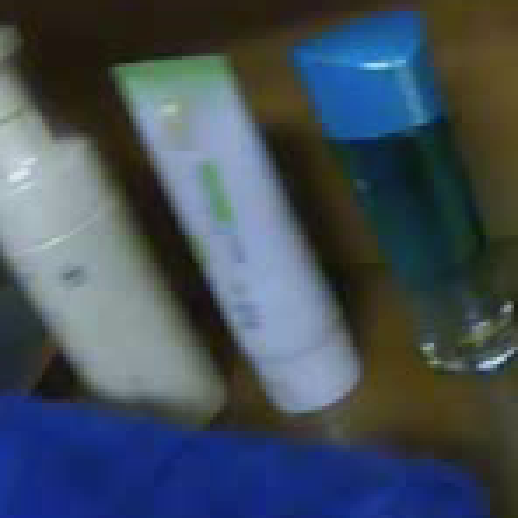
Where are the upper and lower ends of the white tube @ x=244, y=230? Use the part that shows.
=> x=164, y=51 and x=329, y=408
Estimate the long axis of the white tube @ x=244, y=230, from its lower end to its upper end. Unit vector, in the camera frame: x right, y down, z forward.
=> [-0.36, -0.86, -0.37]
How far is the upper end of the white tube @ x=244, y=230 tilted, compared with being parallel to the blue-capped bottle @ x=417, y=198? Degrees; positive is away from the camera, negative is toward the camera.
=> 7
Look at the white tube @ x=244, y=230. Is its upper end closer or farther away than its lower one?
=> closer
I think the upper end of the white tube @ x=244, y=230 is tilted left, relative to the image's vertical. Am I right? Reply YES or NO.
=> YES
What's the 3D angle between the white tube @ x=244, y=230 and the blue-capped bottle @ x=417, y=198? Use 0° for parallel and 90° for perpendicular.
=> 8 deg
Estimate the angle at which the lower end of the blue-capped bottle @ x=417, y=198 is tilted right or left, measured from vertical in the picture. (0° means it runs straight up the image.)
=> 21 deg right
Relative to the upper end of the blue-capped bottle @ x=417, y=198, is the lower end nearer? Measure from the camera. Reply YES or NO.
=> NO
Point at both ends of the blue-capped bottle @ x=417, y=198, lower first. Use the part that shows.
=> x=485, y=376 and x=350, y=21
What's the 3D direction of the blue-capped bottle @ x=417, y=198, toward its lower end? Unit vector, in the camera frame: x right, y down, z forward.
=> [0.37, 0.79, 0.48]
